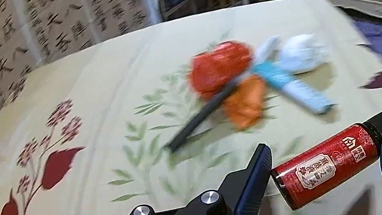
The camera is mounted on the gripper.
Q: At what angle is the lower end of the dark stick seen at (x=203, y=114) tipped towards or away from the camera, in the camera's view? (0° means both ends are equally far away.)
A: 1 degree away
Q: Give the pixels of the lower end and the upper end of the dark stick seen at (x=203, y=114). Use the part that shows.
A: (x=168, y=150) and (x=239, y=79)
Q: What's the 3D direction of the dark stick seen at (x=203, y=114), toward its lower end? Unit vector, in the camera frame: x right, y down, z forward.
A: [-0.73, 0.69, 0.03]
